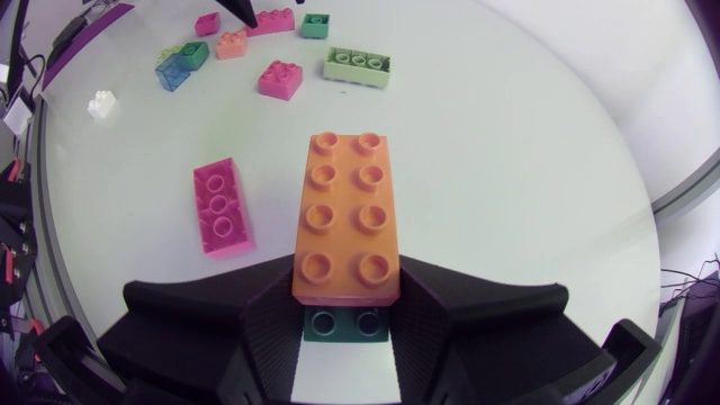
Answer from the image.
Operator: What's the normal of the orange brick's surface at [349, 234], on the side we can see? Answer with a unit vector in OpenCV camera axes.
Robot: (0.03, -0.51, -0.86)
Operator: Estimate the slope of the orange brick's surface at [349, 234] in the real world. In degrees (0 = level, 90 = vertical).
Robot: 10°
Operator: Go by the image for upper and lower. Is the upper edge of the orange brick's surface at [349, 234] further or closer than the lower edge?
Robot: Further
